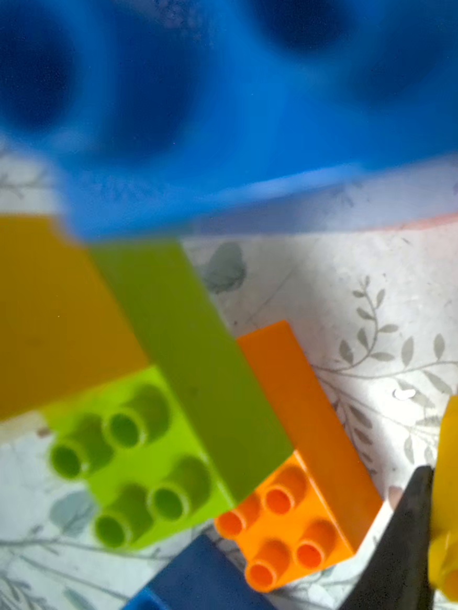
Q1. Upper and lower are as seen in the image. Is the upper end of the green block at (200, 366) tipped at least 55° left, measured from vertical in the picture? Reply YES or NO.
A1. NO

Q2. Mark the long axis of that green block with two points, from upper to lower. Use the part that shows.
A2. (124, 238) and (268, 480)

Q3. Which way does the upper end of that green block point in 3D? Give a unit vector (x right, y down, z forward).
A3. [-0.44, -0.89, 0.13]

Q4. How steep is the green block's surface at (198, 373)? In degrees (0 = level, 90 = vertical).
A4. 90°

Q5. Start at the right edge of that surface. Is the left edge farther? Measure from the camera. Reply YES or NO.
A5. NO

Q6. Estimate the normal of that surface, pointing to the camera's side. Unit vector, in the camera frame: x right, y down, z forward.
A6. [0.61, -0.39, -0.69]

